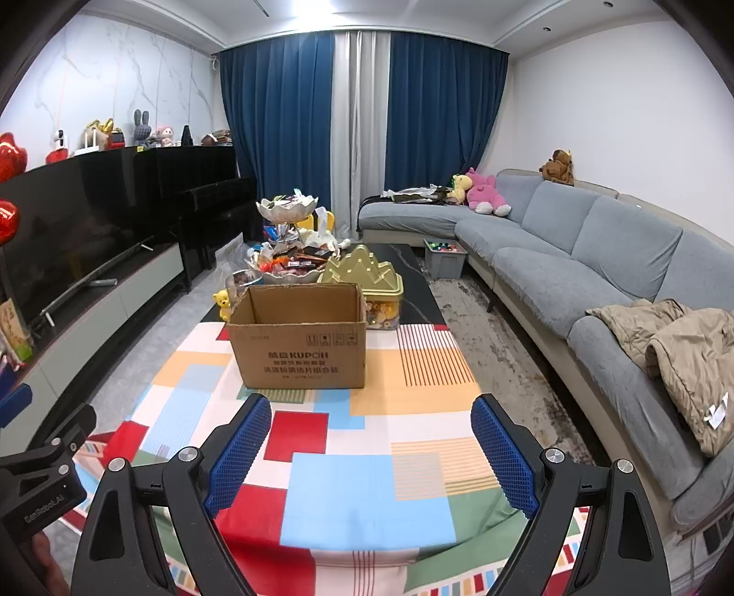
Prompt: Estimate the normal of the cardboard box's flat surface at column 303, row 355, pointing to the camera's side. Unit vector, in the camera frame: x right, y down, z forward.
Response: (0.07, 0.47, -0.88)

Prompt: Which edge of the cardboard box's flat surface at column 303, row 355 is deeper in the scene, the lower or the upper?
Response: lower

